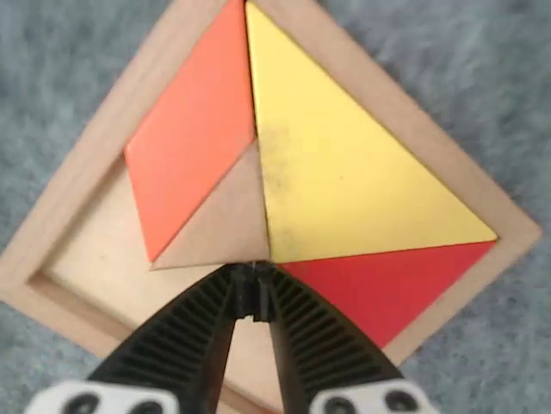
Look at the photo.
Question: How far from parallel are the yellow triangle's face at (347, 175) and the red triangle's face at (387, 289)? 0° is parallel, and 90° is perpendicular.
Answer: 0°

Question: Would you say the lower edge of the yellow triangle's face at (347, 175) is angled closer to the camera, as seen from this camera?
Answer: nope

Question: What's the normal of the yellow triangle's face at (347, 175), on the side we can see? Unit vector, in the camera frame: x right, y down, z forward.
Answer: (0.03, 0.33, -0.94)

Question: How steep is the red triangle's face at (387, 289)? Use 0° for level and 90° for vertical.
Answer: 1°

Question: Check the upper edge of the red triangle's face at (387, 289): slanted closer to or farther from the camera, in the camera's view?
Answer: closer to the camera

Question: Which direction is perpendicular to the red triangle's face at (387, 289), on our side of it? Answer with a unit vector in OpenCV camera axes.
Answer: (0.03, 0.33, -0.94)

